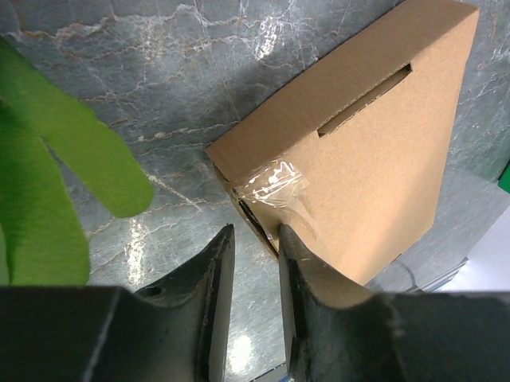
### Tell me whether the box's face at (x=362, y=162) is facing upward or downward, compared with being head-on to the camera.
Down.

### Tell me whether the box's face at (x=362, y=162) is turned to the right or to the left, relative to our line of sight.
Right.

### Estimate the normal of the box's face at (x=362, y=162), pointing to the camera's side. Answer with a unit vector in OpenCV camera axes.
[0.52, 0.54, -0.66]

